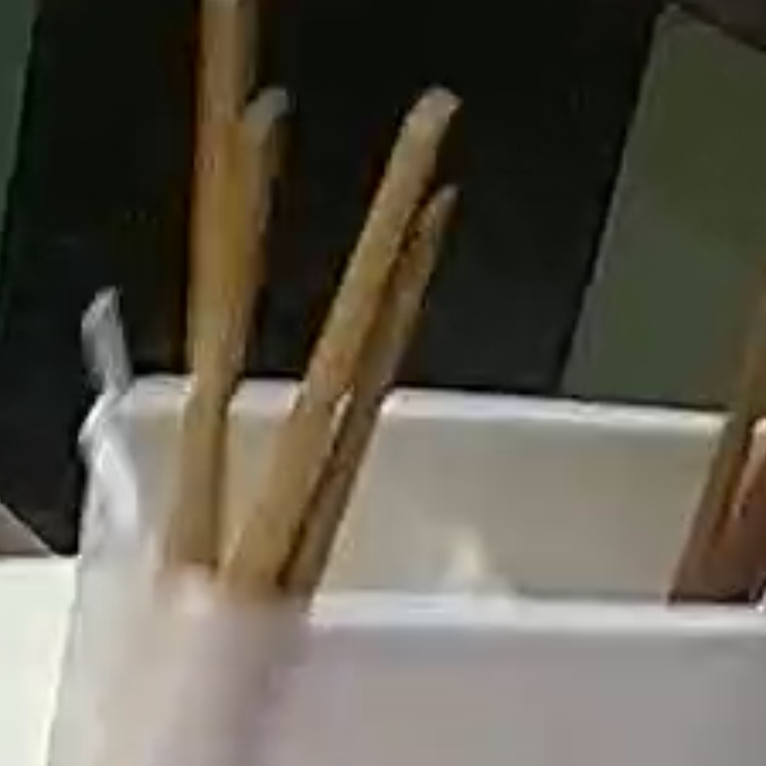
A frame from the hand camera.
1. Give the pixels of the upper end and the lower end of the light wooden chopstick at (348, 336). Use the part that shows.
(441, 89) and (251, 583)
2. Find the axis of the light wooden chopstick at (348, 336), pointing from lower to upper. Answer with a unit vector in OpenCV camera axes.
x=0.32, y=-0.77, z=-0.56
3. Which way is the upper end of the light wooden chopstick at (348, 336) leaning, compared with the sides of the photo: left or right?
Right
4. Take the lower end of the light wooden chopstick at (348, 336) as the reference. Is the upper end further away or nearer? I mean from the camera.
Nearer
